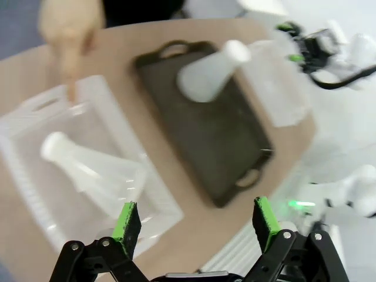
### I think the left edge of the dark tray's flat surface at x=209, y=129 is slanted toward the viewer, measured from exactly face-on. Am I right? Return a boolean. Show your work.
Normal (right, down, forward): (0.52, -0.23, -0.82)
Result: True

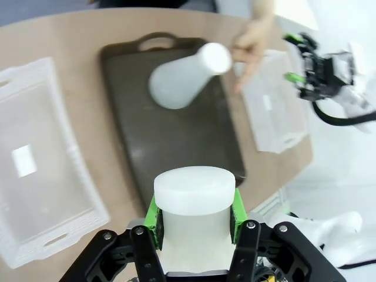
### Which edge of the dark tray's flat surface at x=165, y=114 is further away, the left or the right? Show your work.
Normal (right, down, forward): (0.53, -0.06, -0.85)
Result: Right.

